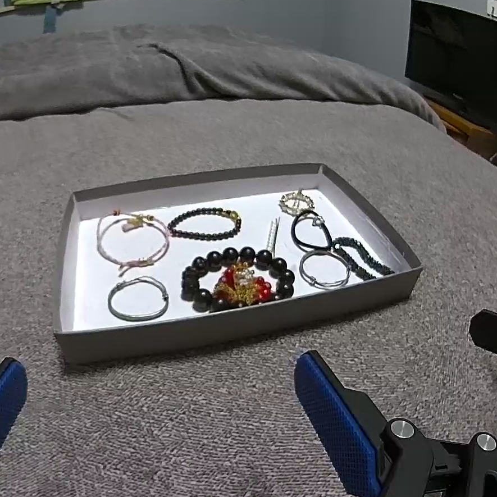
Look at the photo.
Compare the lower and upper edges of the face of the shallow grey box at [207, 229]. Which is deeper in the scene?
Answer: Upper.
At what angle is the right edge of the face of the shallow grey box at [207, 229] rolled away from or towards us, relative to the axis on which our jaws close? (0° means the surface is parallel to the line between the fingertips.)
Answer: 5° towards.
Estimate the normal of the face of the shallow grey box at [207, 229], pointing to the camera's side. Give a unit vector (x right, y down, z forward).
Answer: x=0.08, y=-0.78, z=-0.63
